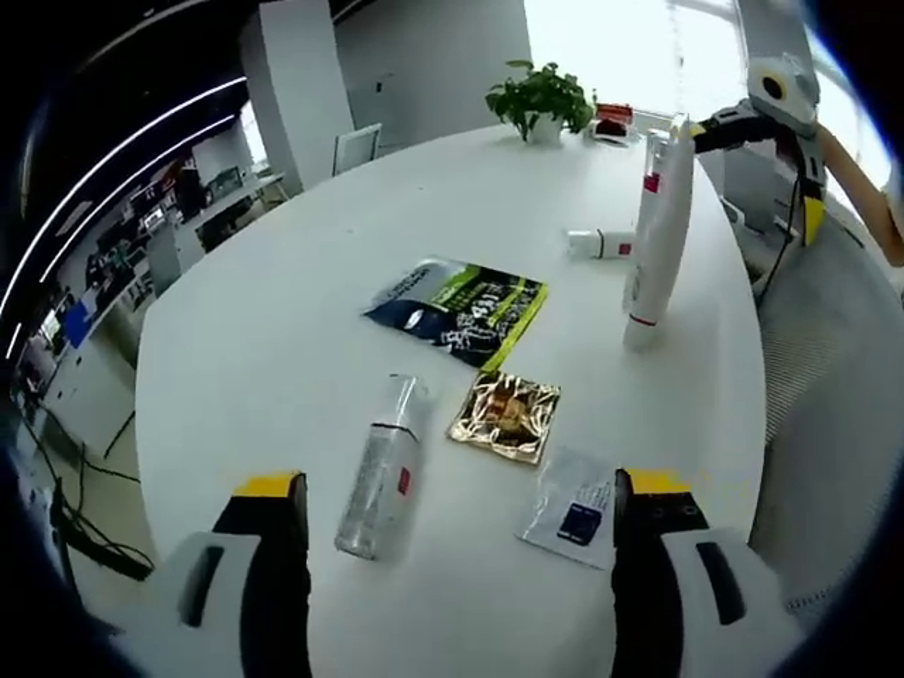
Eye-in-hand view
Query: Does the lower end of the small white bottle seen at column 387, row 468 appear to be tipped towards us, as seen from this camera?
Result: yes
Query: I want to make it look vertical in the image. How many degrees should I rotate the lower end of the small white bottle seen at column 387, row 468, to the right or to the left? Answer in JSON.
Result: {"turn": "right", "degrees": 15}
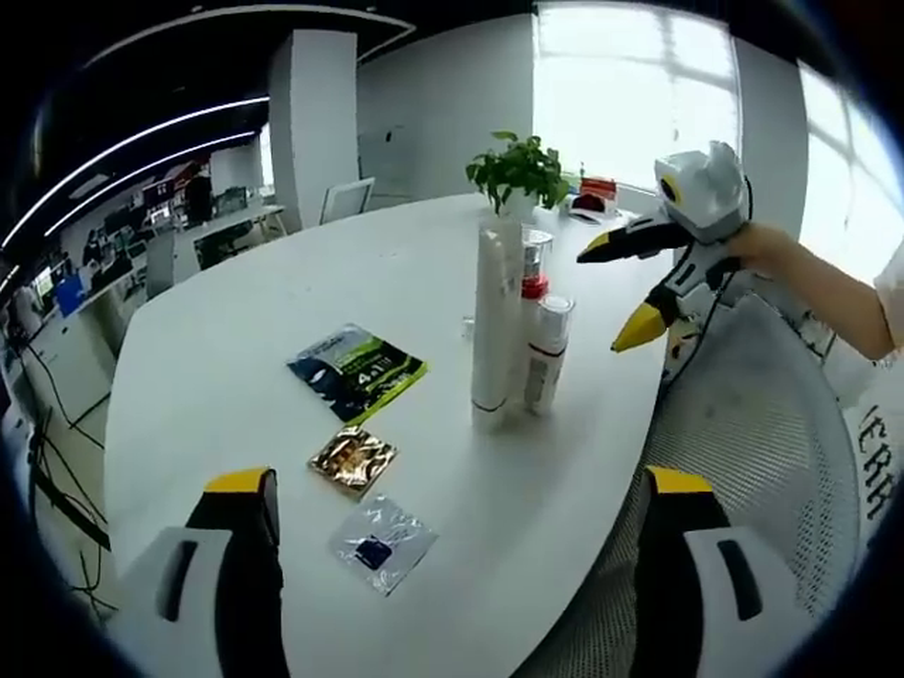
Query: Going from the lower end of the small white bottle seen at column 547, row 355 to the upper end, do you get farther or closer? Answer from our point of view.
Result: closer
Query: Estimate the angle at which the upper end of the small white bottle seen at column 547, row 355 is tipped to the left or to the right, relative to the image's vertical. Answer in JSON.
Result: {"direction": "right", "degrees": 12}
